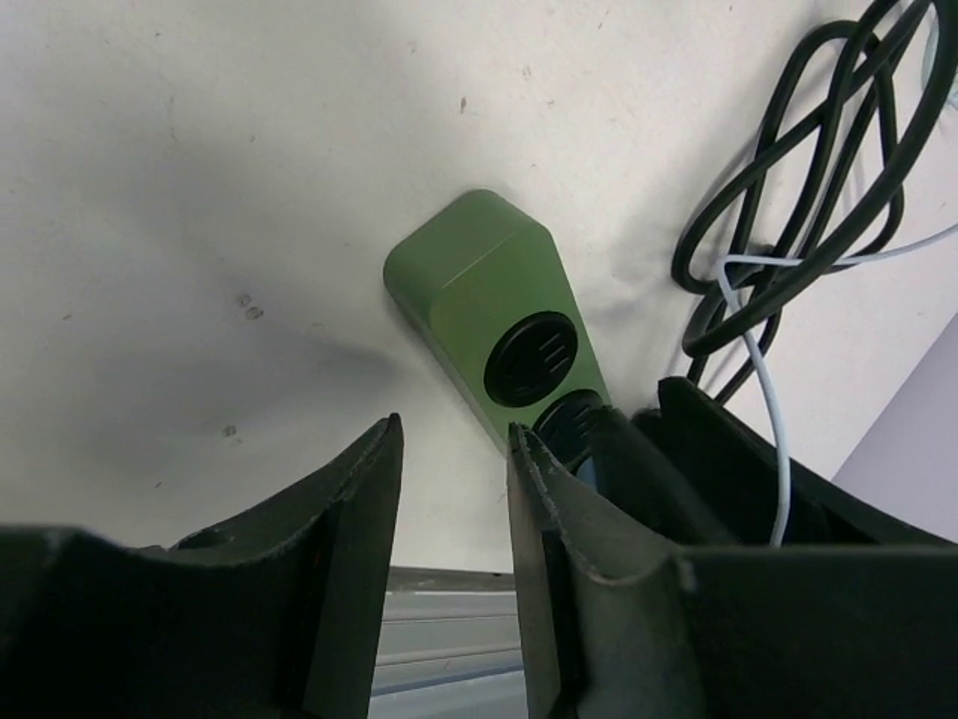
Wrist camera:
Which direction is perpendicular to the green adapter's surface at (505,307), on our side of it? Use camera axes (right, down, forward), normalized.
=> [0.52, 0.46, -0.72]
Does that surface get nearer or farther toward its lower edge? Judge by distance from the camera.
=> Farther
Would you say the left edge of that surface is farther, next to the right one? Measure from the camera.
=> No
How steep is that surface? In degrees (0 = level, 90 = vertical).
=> 4°
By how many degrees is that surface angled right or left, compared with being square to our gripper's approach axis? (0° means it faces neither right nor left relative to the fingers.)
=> Right by 33°
